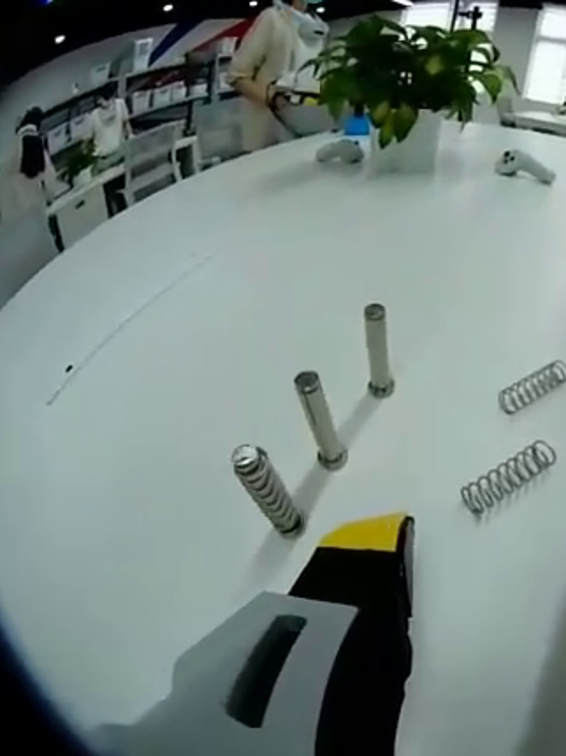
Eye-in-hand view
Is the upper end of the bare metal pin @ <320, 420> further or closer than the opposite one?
Closer.
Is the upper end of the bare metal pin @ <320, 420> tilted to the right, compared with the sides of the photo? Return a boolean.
False
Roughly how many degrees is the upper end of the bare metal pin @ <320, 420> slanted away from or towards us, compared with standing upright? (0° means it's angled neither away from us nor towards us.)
1 degree towards.
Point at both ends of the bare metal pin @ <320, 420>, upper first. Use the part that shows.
<304, 371> and <338, 468>
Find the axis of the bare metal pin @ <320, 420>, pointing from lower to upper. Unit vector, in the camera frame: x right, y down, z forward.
(-0.26, -0.71, -0.65)
